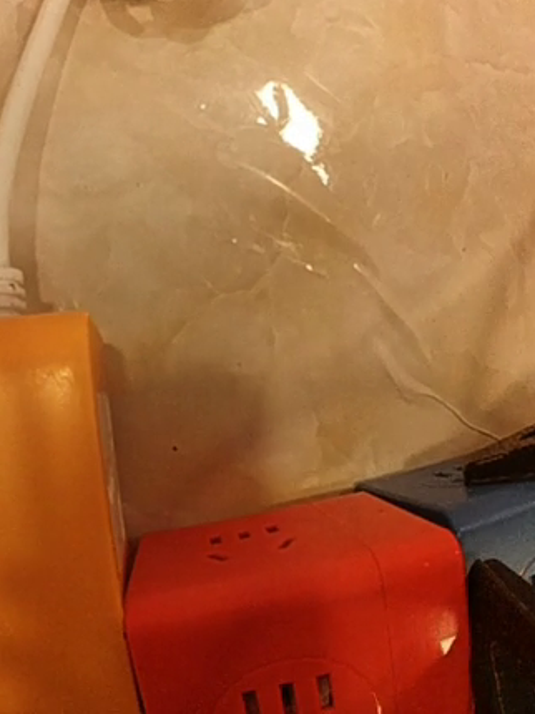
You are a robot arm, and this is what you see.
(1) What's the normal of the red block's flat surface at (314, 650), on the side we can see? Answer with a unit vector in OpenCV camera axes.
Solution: [0.14, -0.17, -0.98]
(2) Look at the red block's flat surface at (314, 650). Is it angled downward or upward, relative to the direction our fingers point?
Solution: up
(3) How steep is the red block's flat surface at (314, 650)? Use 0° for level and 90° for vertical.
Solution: 12 deg
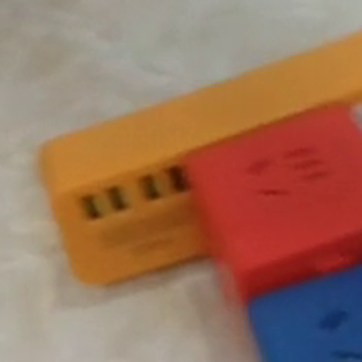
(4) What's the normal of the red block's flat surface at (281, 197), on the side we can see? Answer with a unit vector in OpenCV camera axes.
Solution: [-0.14, -0.73, -0.67]
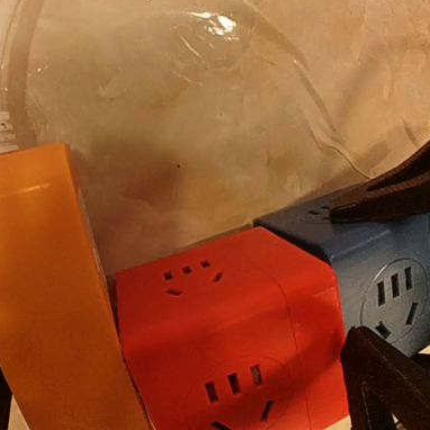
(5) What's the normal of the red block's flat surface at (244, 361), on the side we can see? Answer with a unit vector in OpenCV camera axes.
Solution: [0.27, 0.10, -0.96]
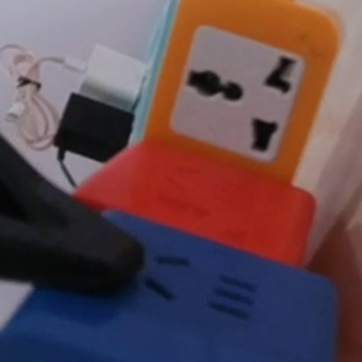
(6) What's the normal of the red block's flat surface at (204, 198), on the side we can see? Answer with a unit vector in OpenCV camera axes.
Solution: [0.21, -0.91, -0.35]
